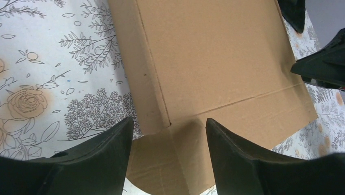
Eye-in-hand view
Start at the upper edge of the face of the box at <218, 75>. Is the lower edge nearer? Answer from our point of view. Yes.
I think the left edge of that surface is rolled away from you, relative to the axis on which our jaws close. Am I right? No.
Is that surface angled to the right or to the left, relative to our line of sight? Right.
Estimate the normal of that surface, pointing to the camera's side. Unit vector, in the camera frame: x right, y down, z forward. (0.48, -0.23, -0.85)
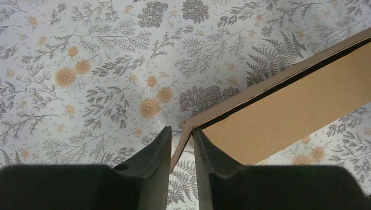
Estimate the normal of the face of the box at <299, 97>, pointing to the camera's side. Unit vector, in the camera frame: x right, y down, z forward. (0.11, 0.02, -0.99)
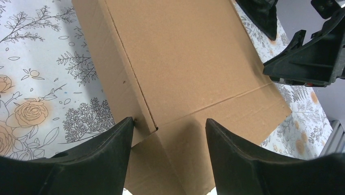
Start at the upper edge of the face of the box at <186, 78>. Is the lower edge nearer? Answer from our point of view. Yes.
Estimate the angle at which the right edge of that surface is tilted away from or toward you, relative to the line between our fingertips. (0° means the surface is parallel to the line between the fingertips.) 33° away.
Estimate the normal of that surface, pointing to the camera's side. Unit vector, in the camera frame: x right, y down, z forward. (0.54, -0.39, -0.74)
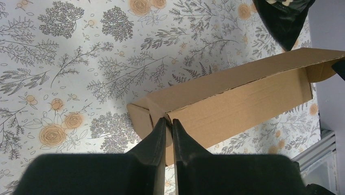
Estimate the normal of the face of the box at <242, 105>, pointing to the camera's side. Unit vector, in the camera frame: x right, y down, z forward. (0.38, 0.06, -0.92)
